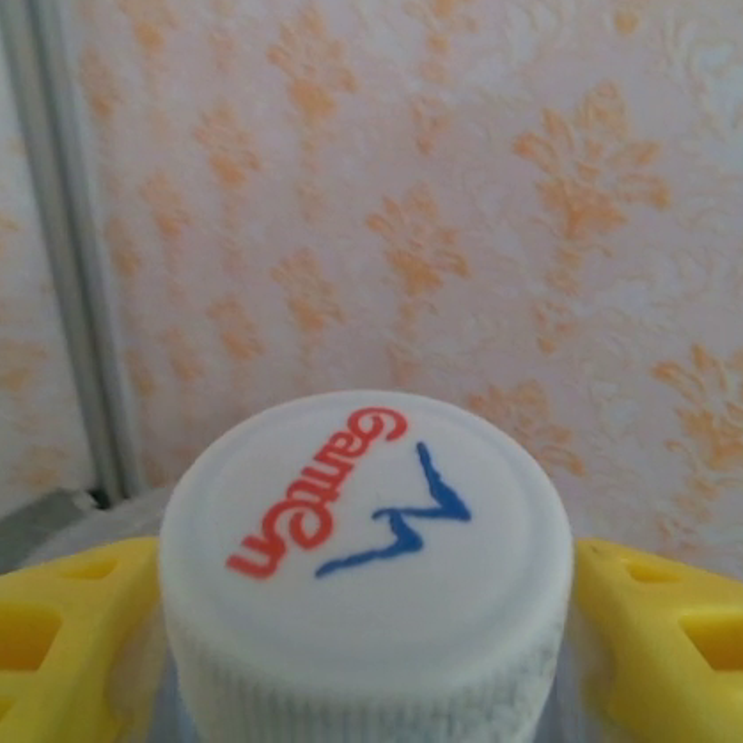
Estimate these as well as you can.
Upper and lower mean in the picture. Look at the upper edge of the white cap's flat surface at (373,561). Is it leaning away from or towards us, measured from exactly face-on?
away from us
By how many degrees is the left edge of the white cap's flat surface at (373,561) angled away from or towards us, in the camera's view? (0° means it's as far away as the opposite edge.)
1 degree away from us
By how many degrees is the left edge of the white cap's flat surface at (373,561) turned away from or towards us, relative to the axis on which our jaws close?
1 degree away from us
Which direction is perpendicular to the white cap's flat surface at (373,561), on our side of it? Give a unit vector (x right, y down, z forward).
x=-0.02, y=-0.78, z=-0.62
